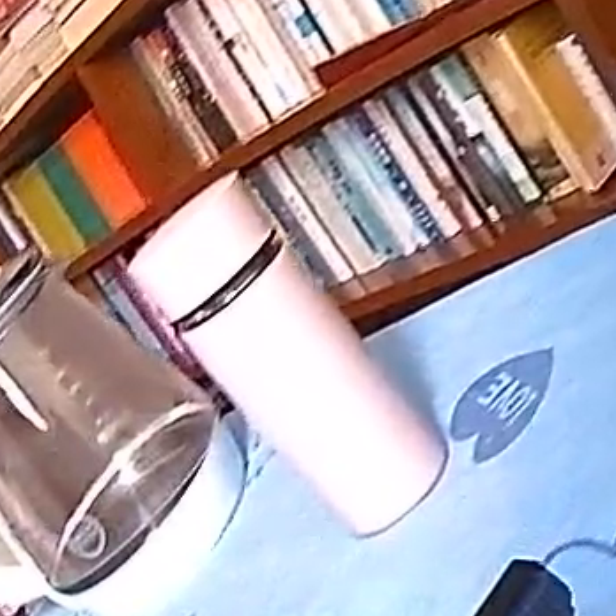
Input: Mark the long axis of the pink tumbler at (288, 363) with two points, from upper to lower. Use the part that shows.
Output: (168, 217) and (417, 502)
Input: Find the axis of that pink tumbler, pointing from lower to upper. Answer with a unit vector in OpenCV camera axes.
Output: (-0.64, -0.73, -0.24)
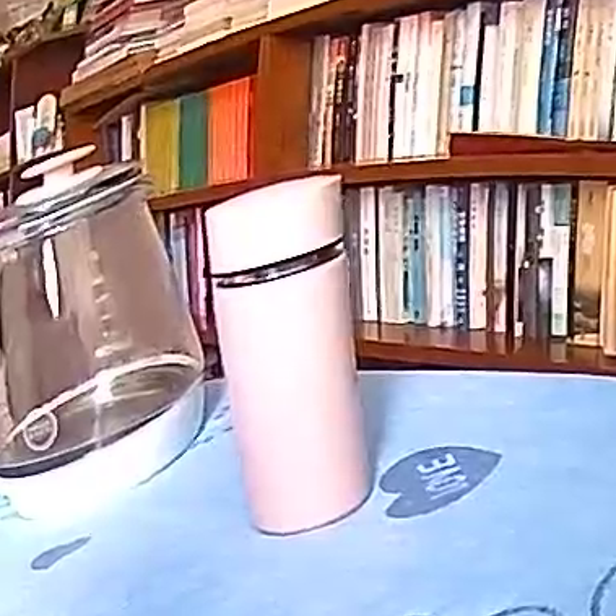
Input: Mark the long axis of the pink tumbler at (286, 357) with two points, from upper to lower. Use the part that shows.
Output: (264, 187) and (320, 527)
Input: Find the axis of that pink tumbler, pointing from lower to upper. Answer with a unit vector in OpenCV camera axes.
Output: (-0.21, -0.96, -0.20)
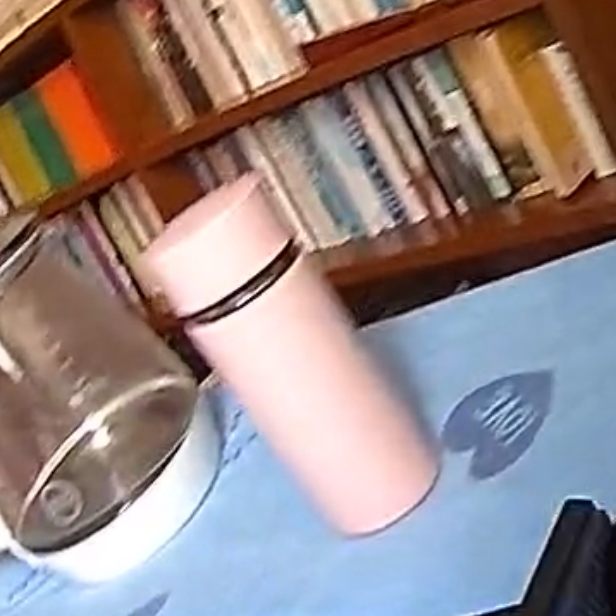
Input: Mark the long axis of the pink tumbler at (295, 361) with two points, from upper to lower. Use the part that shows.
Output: (200, 199) and (399, 518)
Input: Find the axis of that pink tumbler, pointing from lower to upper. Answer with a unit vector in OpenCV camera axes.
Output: (-0.50, -0.81, -0.30)
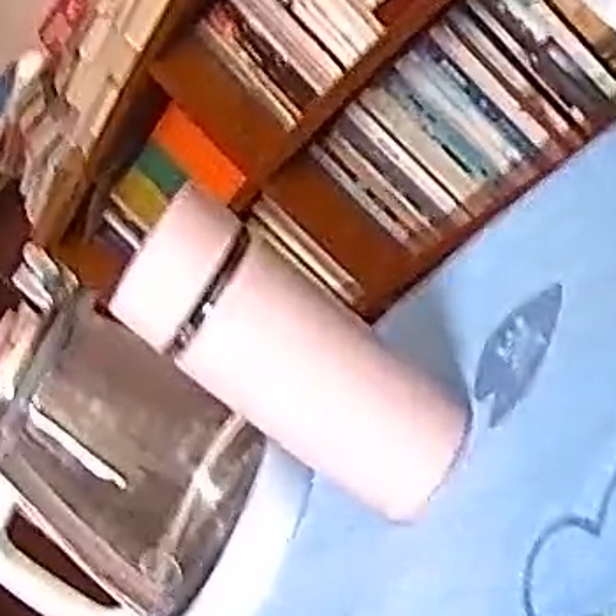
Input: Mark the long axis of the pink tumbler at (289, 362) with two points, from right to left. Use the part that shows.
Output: (440, 483) and (147, 233)
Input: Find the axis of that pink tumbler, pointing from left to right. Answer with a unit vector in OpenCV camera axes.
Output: (0.77, 0.62, 0.17)
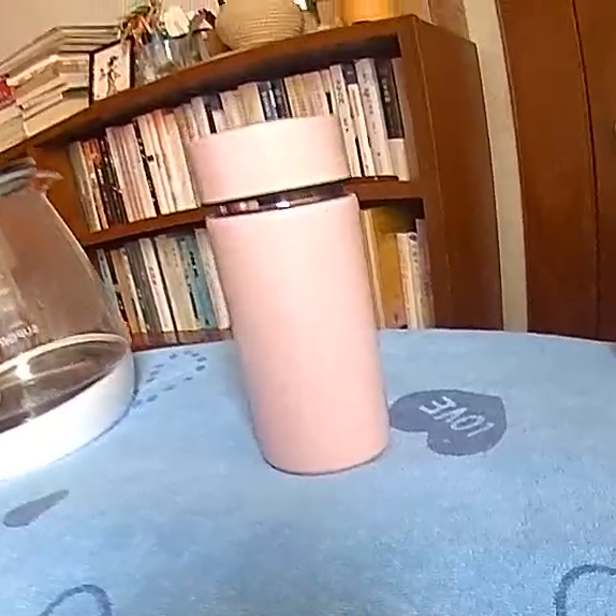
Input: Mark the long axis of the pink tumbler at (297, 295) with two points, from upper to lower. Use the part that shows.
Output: (261, 123) and (330, 471)
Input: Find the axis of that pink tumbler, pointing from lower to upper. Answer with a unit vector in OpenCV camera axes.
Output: (-0.16, -0.95, -0.26)
